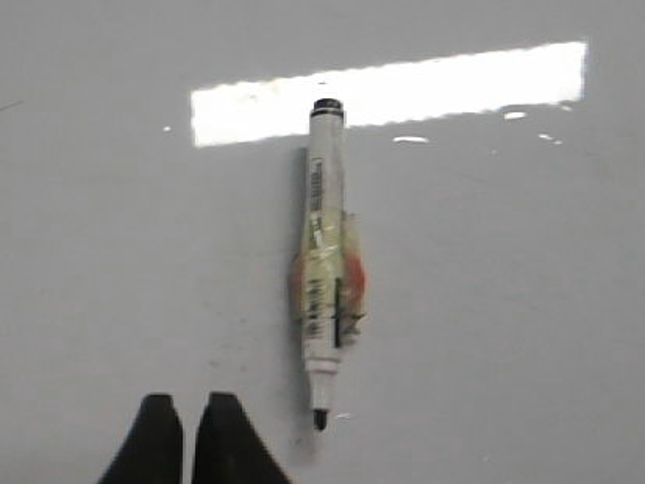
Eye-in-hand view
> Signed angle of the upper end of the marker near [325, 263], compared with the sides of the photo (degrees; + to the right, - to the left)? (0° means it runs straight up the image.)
1
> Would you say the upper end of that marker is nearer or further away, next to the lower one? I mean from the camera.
Further away.
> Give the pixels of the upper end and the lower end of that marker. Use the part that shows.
[327, 99] and [323, 430]
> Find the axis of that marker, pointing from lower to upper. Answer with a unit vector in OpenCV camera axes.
x=0.01, y=-0.97, z=0.24
